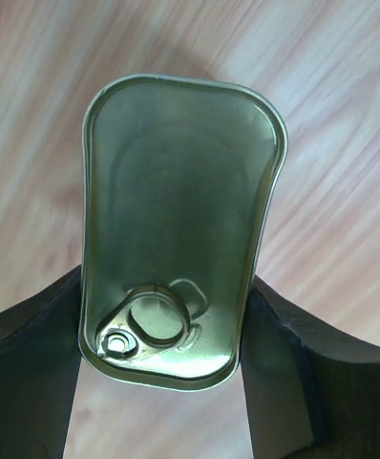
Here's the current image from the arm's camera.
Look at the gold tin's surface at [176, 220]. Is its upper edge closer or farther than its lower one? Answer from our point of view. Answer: closer
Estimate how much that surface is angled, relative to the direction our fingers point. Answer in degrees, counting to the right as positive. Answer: -3
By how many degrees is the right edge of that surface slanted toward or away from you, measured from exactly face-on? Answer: 2° toward me
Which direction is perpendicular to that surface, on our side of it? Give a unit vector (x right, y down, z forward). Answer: x=0.00, y=0.21, z=-0.98
